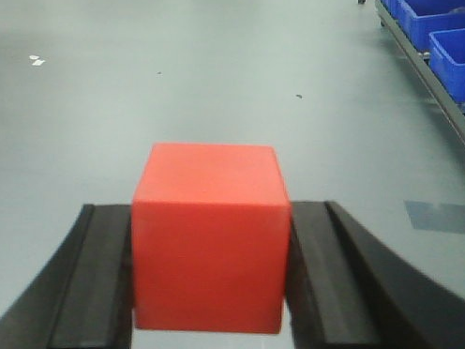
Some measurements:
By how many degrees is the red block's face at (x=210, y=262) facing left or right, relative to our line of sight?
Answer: Right by 2 degrees.
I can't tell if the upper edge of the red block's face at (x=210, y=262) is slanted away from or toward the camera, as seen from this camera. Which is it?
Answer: Toward.
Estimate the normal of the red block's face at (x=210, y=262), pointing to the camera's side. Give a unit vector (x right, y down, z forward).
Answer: [0.07, 0.45, -0.89]
